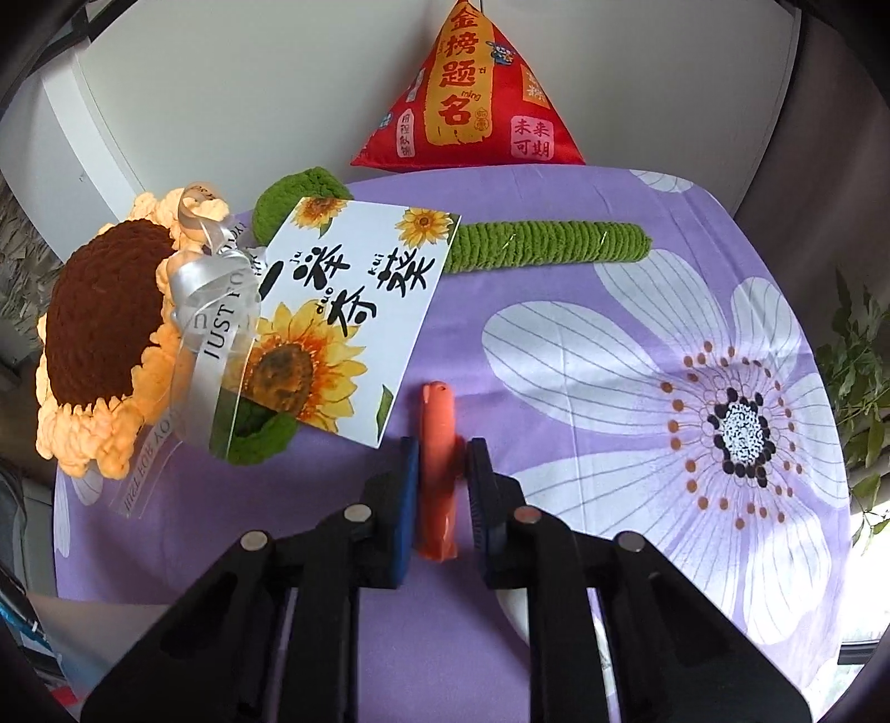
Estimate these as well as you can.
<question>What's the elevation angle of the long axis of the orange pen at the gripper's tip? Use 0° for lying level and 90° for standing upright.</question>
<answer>2 degrees</answer>
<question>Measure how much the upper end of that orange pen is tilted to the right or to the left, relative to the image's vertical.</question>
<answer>1 degree to the right</answer>
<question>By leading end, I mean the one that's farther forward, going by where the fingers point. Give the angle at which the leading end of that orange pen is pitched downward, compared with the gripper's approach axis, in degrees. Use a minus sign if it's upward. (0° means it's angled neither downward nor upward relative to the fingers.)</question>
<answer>-50</answer>
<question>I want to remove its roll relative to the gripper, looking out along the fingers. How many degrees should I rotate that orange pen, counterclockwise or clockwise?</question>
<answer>Turn it 1 degree counterclockwise</answer>
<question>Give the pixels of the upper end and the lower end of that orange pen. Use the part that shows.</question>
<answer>[440, 381] and [437, 561]</answer>
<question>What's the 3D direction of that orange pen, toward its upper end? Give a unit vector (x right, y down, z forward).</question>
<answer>x=0.01, y=-0.90, z=0.43</answer>
